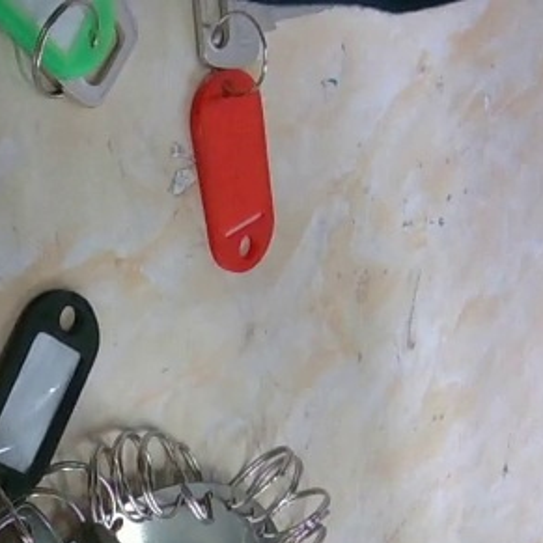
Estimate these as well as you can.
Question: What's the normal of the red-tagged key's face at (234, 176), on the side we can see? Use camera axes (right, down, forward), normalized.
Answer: [0.74, 0.18, -0.65]

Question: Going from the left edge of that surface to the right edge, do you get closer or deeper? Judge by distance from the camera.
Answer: Deeper.

